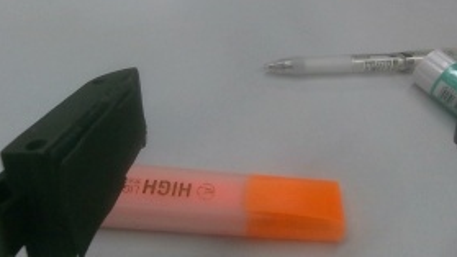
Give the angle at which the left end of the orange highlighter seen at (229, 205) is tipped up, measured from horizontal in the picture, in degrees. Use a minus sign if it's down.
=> 5
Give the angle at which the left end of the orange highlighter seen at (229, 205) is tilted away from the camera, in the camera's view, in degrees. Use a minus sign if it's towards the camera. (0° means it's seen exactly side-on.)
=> 2
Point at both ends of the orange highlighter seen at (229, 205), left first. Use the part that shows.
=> (110, 195) and (344, 215)
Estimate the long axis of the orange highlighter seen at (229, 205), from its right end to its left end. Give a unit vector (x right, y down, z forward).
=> [-0.99, -0.10, 0.06]
